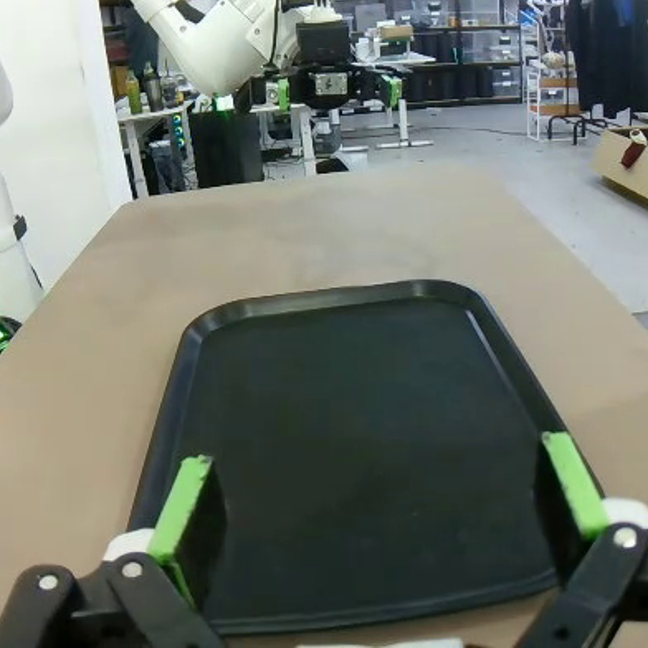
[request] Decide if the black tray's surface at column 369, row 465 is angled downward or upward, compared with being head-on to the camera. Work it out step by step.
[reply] Normal (right, down, forward): (-0.10, -0.86, -0.50)
Result: upward
